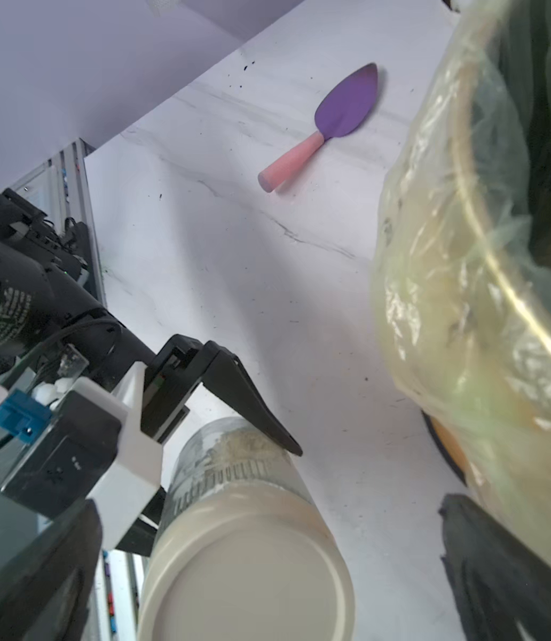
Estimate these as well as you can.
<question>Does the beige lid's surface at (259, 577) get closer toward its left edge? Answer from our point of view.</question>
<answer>yes</answer>
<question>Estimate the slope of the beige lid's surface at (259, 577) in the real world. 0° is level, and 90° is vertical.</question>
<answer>37 degrees</answer>
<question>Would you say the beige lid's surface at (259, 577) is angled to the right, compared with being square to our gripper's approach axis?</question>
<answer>yes</answer>
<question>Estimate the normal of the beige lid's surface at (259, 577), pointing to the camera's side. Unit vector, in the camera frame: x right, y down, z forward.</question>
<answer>[0.16, 0.04, -0.99]</answer>
